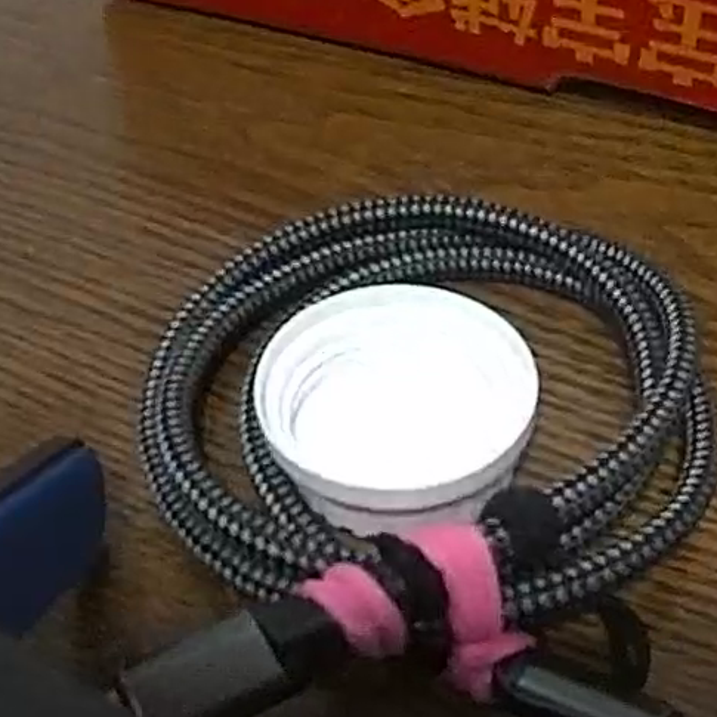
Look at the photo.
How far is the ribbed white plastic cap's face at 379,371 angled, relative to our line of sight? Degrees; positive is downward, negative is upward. -41
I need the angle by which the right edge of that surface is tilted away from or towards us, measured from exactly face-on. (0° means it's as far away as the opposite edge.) towards us by 8°
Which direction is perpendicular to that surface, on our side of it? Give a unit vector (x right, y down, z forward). x=-0.12, y=-0.66, z=-0.74
